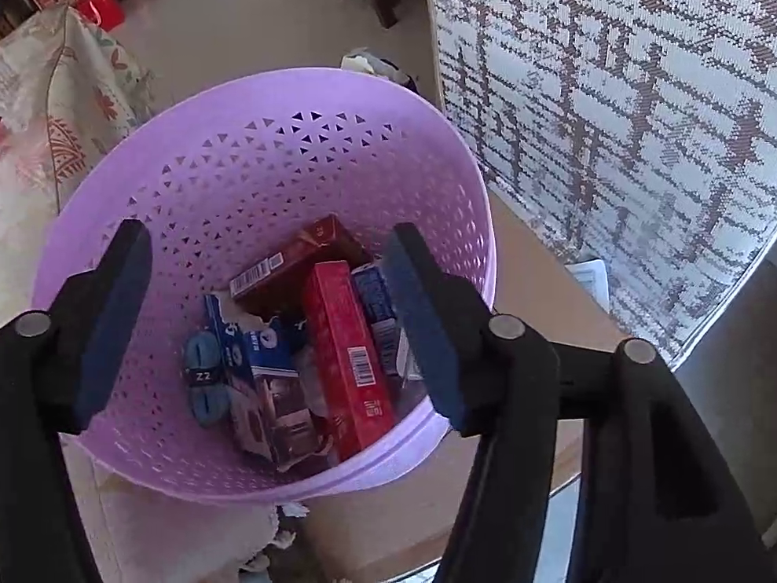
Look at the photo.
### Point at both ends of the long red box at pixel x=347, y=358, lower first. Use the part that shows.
x=372, y=452 and x=321, y=262

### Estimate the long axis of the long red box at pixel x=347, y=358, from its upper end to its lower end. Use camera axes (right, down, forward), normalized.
x=0.31, y=0.85, z=-0.43

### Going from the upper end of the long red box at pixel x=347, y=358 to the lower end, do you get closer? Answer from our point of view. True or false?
True

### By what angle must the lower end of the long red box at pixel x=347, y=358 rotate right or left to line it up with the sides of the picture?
Turn it left by 15°

